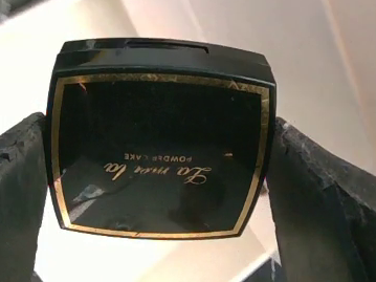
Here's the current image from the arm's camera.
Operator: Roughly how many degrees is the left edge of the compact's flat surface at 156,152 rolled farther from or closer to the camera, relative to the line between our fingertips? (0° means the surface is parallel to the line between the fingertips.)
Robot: 3° closer
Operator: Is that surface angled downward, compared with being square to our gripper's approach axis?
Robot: no
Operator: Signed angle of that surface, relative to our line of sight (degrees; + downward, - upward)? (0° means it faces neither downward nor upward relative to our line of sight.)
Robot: 37
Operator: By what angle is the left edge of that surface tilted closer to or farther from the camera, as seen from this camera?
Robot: 2° closer
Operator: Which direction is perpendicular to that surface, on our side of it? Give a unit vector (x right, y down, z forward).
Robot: (0.09, 0.59, -0.80)
